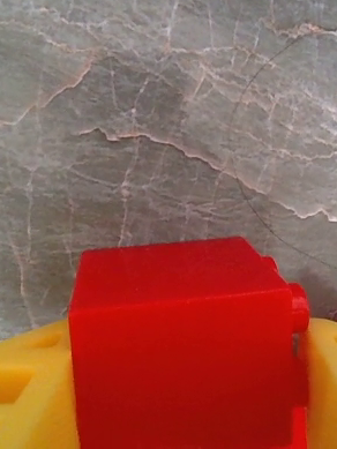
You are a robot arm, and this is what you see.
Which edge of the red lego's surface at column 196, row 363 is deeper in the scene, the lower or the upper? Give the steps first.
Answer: Normal (right, down, forward): x=0.10, y=0.22, z=-0.97
Result: The lower edge.
